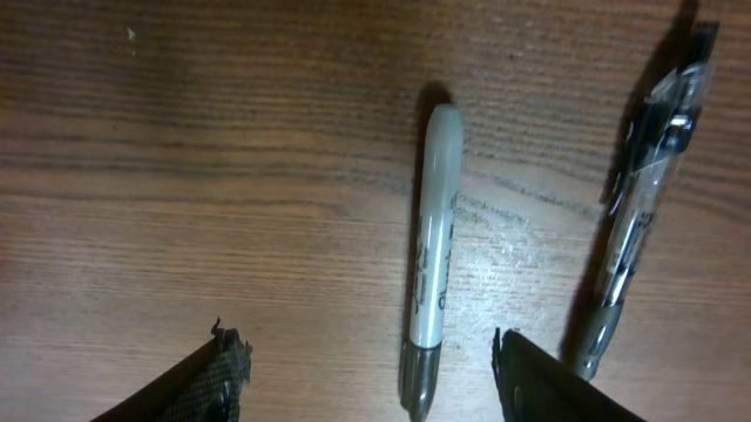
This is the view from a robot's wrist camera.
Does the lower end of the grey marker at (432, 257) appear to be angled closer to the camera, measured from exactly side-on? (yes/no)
No
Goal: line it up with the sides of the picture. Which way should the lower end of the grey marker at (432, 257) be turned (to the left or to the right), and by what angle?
Turn it right by 6°
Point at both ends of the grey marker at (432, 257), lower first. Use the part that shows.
(414, 421) and (448, 104)
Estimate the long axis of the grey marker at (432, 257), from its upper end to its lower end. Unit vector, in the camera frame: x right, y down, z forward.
(-0.03, 0.91, 0.42)
